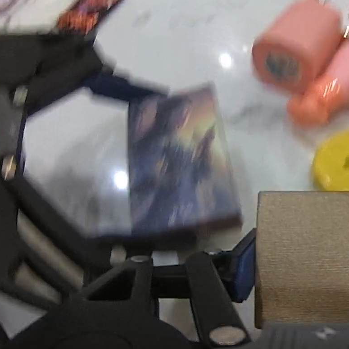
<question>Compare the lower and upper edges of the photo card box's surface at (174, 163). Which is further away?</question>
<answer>upper</answer>
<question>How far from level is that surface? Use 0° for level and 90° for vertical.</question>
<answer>3 degrees</answer>
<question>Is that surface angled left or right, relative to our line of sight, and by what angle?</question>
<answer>22 degrees left</answer>
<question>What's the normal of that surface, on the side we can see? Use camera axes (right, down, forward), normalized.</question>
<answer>(-0.33, -0.46, -0.82)</answer>
